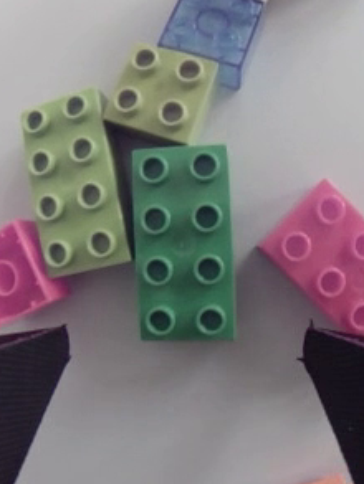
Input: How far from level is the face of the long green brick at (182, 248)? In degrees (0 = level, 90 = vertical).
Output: 2°
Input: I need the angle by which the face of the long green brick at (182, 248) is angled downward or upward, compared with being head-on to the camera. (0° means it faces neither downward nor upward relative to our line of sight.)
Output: 0°
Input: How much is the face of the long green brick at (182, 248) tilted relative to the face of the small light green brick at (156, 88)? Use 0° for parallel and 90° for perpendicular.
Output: 3°
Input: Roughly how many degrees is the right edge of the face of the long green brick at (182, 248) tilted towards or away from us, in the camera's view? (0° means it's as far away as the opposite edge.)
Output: towards us by 8°
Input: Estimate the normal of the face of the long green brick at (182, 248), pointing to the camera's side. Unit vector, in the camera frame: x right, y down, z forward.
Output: x=-0.14, y=-0.01, z=-0.99
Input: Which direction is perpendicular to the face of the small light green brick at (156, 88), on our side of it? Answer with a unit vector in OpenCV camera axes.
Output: x=-0.14, y=0.04, z=-0.99
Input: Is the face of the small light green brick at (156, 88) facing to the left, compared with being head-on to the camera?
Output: yep
